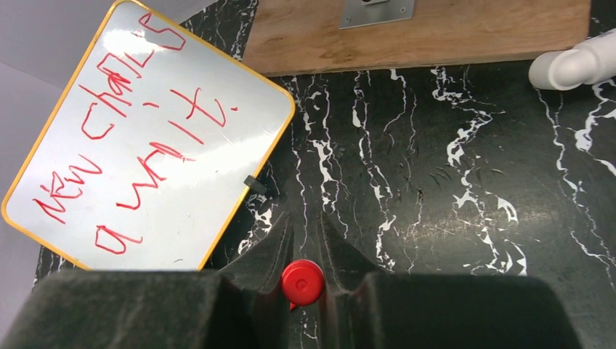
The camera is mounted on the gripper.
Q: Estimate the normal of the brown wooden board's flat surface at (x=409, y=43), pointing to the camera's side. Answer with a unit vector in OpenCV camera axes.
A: (-0.47, -0.26, -0.84)
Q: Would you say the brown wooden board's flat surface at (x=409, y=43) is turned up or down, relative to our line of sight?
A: Up.
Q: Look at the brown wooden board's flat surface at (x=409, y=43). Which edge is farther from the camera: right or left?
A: Left.
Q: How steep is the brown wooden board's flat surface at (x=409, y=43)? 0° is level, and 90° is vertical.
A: 1°.
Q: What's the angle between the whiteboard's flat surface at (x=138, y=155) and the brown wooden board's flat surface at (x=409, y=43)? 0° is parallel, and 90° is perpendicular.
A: 32°.
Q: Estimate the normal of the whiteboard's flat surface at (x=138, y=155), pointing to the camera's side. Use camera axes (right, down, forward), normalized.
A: (-0.02, 0.04, -1.00)
